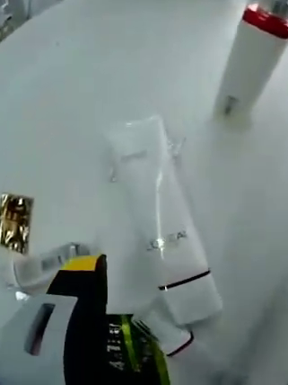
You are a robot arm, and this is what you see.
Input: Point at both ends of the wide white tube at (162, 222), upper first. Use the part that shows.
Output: (132, 121) and (203, 318)
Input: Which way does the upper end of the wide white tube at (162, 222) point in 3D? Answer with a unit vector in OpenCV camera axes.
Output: [-0.25, -0.85, 0.45]
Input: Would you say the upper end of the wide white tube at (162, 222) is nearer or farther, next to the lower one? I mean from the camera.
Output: farther
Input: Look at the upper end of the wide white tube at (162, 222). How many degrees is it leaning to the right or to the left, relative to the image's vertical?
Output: 20 deg to the left
